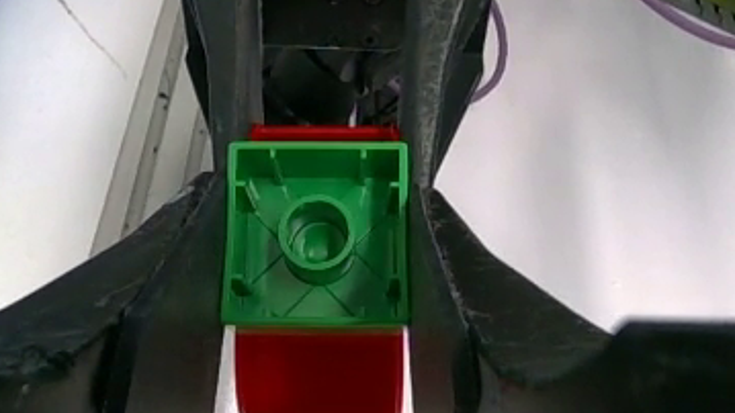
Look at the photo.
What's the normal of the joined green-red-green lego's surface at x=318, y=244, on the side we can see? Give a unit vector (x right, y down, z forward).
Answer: x=0.04, y=-0.21, z=-0.98
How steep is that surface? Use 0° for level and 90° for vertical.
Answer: 30 degrees
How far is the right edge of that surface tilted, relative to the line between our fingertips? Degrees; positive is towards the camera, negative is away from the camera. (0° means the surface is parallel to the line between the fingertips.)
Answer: -1
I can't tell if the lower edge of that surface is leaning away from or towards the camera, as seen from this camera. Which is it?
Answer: towards the camera
